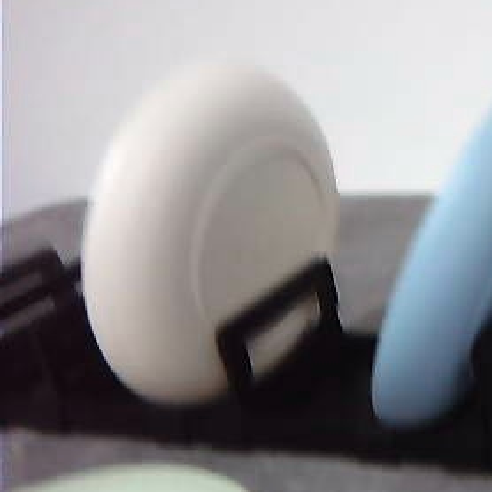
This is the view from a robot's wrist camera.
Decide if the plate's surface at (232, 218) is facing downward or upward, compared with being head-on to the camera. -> down
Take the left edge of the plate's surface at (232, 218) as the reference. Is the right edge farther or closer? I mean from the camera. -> farther
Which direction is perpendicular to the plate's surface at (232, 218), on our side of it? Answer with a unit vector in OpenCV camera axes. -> [0.81, 0.25, -0.53]
